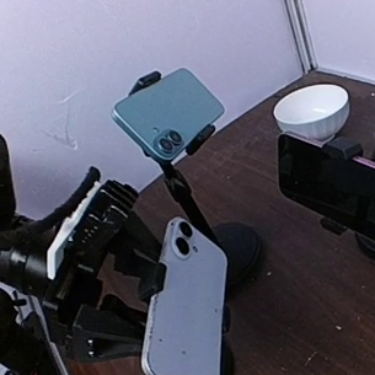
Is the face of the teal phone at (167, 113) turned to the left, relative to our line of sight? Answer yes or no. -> No.
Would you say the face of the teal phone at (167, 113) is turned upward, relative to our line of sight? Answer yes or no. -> Yes.
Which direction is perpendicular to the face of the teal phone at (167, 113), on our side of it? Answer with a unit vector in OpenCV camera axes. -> x=0.55, y=-0.54, z=-0.64
